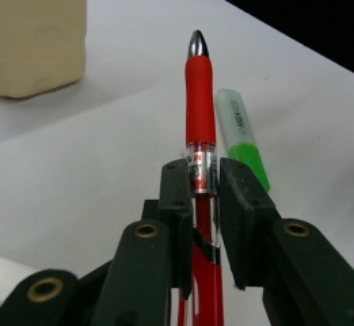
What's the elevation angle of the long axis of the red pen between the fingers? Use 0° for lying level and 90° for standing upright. 29°
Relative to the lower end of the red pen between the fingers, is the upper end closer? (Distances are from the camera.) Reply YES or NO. NO
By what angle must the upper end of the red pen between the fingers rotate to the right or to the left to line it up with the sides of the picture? Turn it 3° right
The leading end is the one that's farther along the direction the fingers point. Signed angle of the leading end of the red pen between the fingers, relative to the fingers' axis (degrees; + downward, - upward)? -60
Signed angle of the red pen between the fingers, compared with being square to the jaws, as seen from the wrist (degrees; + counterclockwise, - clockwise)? 2
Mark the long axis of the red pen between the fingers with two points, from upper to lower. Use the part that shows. (196, 30) and (209, 325)
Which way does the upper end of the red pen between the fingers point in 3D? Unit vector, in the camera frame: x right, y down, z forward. [-0.03, -0.97, 0.22]
